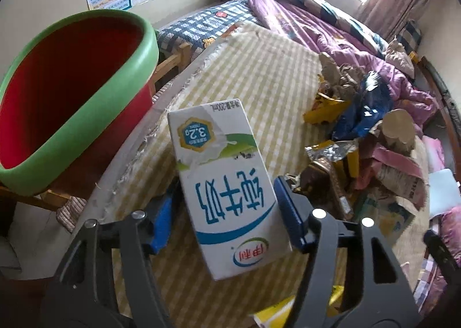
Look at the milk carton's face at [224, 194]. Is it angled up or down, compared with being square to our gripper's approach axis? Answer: up
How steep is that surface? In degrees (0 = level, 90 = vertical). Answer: 7 deg
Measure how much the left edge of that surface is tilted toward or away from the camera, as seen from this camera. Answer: 4 deg toward the camera
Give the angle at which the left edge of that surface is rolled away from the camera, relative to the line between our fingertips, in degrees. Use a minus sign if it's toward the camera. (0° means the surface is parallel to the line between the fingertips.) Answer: -5
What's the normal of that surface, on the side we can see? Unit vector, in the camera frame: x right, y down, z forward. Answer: (0.10, -0.22, -0.97)
